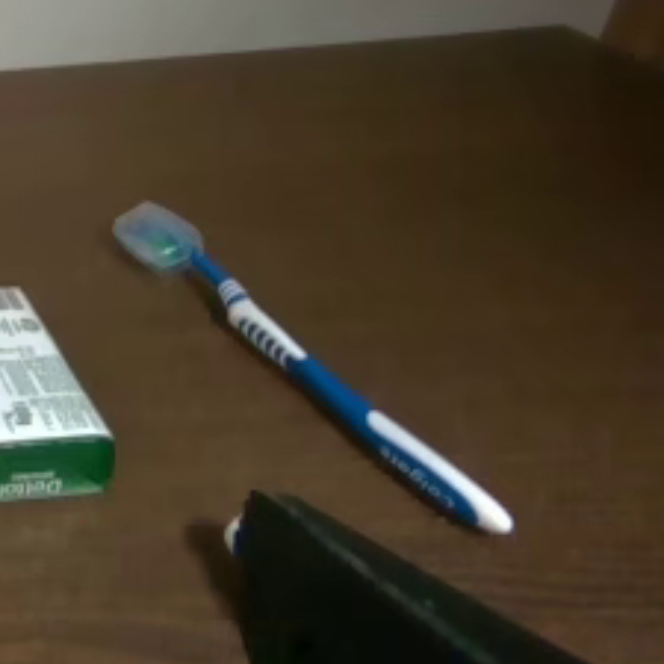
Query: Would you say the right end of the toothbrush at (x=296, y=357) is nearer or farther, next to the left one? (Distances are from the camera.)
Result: Nearer.
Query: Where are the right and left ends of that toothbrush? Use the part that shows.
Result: (x=498, y=540) and (x=131, y=207)
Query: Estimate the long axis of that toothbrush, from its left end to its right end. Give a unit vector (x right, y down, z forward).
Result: [0.59, 0.57, -0.58]
